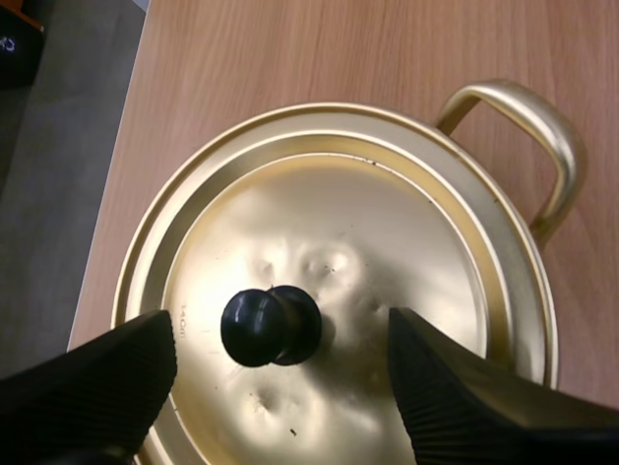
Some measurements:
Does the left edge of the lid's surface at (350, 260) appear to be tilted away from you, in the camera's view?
Yes.
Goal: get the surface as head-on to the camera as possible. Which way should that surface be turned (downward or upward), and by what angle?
Turn it 9 deg down.
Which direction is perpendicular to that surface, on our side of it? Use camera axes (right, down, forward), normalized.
x=-0.37, y=-0.21, z=-0.90
